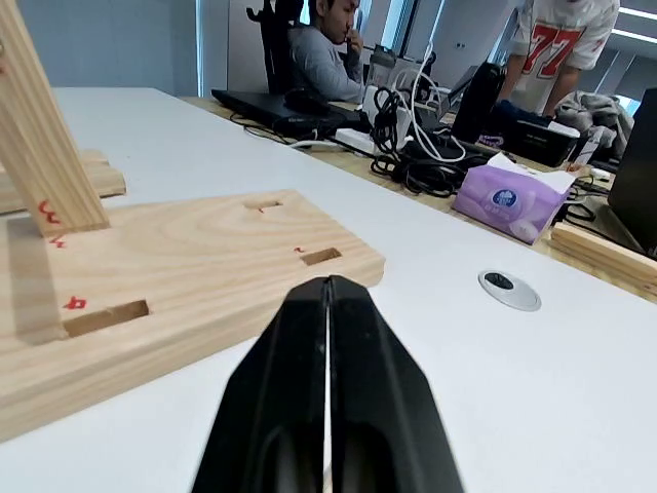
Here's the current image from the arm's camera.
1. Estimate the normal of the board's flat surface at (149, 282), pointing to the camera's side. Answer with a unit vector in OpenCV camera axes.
(0.20, -0.83, -0.52)
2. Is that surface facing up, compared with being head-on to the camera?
yes
